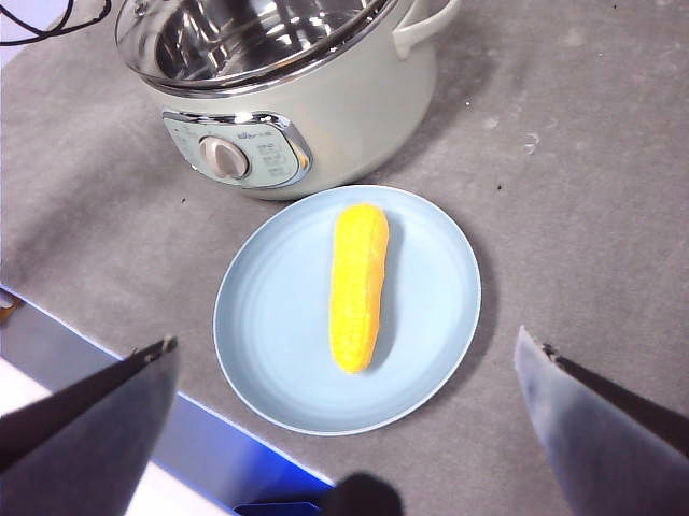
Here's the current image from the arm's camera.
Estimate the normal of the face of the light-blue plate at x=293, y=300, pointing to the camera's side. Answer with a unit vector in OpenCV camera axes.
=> (-0.26, -0.49, -0.83)
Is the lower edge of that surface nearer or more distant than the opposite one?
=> Nearer.
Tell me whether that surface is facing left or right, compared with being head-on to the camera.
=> Left.
